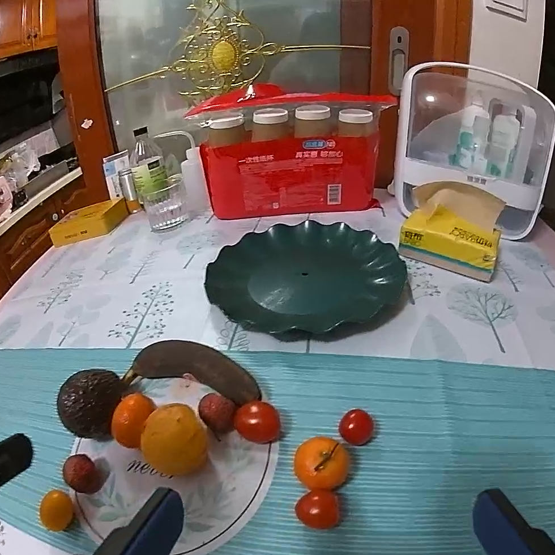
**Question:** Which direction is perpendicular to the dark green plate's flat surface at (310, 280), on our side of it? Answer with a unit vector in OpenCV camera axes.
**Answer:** x=-0.13, y=-0.81, z=-0.57

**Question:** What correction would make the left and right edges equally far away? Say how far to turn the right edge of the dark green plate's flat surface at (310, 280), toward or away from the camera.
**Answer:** turn it away from the camera by 6°

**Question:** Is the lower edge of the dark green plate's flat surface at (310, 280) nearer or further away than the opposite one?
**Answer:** nearer

